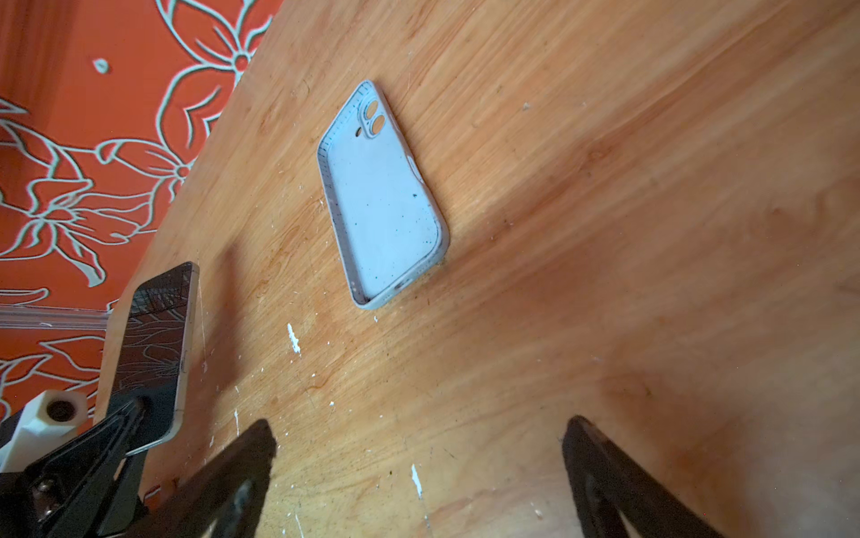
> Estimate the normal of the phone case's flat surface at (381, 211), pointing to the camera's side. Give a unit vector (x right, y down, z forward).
[-0.58, -0.17, -0.80]
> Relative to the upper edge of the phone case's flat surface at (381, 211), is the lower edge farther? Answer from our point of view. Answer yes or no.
No.
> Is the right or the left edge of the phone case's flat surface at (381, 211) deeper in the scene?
The left edge.
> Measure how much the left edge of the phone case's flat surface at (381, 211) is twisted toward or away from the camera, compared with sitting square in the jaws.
38° away from the camera.
